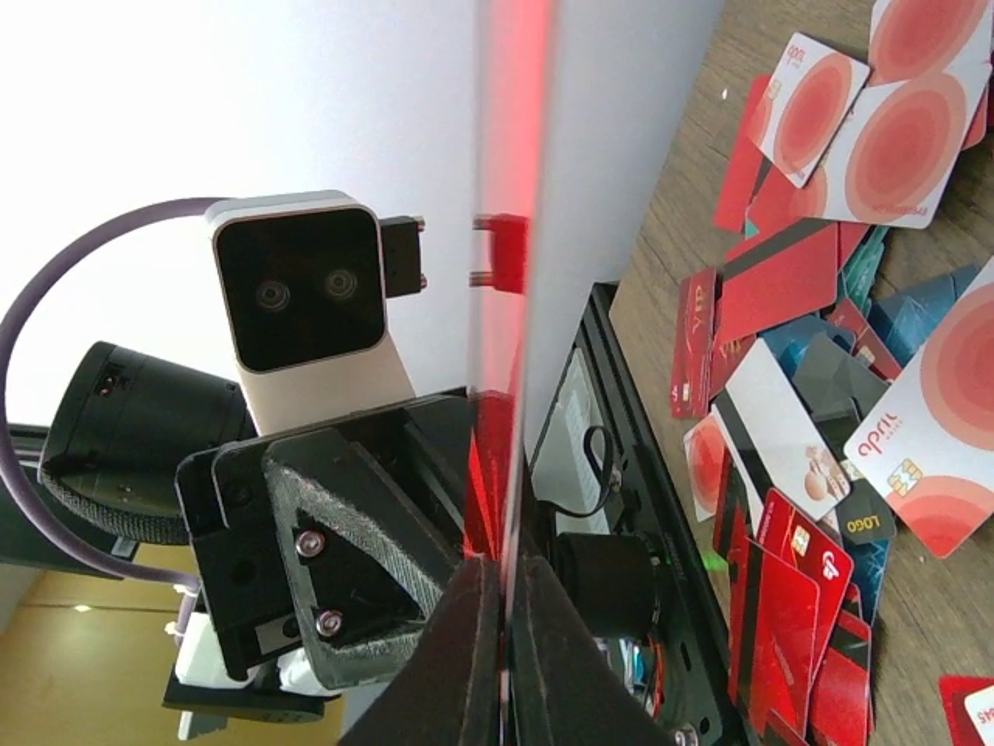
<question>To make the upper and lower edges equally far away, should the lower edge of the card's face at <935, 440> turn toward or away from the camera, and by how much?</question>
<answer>Turn it 10 degrees away from the camera.</answer>
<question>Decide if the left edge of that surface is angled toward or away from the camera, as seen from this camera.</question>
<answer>Away.</answer>
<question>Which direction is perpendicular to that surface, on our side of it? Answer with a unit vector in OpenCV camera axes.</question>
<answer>(-0.95, -0.19, -0.26)</answer>
